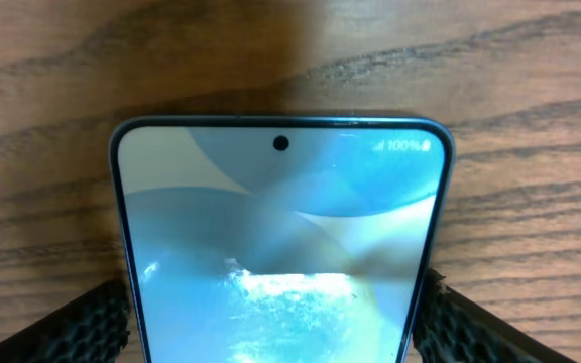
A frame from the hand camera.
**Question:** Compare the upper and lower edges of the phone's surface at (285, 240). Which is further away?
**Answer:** The lower edge.

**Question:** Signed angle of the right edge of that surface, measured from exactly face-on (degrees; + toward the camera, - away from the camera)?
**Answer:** -5

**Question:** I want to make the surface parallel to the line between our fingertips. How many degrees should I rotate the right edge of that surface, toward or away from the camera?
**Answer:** 0 deg.

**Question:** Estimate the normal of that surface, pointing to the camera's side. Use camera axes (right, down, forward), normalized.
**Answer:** [0.09, 0.35, -0.93]

